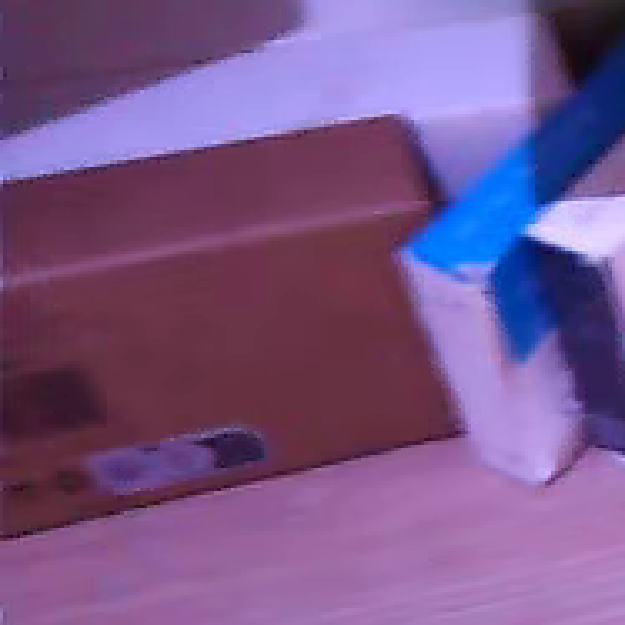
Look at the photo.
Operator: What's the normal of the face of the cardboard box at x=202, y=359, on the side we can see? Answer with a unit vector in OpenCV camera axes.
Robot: (0.05, 0.59, -0.81)
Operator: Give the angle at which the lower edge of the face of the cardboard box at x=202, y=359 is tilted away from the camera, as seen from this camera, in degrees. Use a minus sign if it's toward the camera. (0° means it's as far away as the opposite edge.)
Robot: 38
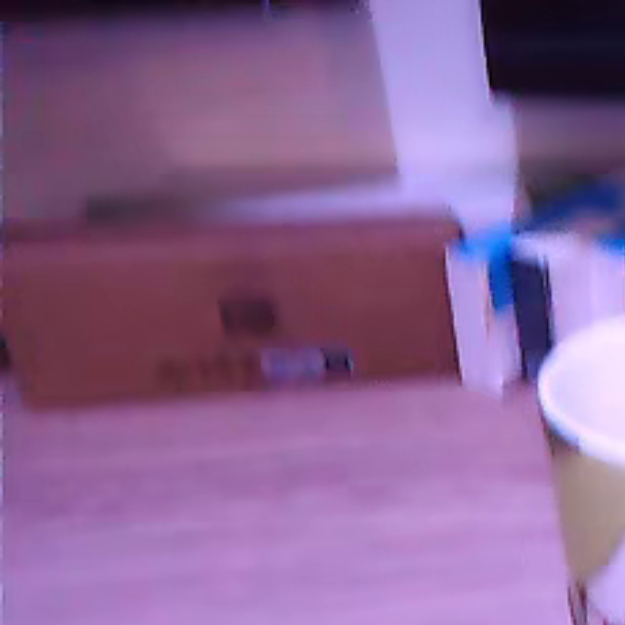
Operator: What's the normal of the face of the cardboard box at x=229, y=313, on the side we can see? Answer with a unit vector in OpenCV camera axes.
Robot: (-0.01, 0.36, -0.93)
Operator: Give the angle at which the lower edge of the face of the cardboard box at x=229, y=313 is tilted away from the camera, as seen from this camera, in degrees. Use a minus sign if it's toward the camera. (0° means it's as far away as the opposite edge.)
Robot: 21
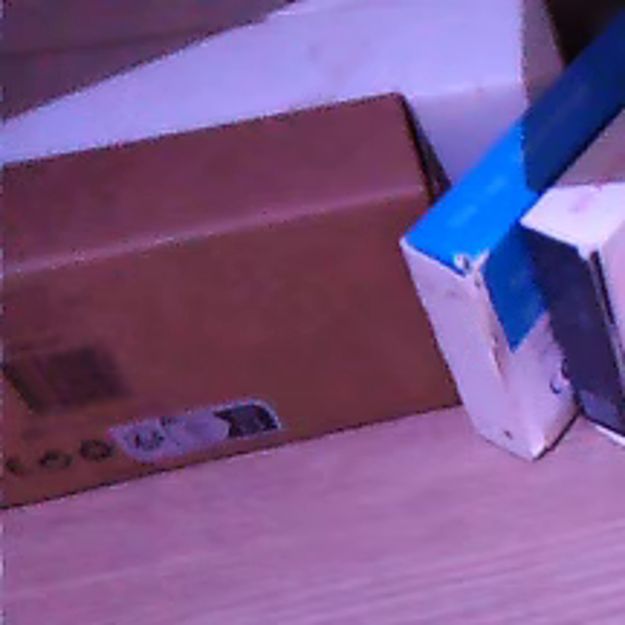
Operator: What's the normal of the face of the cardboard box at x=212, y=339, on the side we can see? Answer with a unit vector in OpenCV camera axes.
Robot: (0.05, 0.65, -0.76)
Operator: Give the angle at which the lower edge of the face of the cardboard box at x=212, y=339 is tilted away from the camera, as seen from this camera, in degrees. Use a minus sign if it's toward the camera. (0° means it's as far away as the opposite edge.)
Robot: 41
